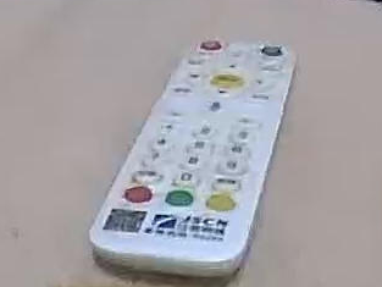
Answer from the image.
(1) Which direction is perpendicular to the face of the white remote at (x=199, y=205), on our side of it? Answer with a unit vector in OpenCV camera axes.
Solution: (-0.05, -0.85, -0.52)
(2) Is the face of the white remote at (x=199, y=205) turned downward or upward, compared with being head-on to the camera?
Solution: Up.
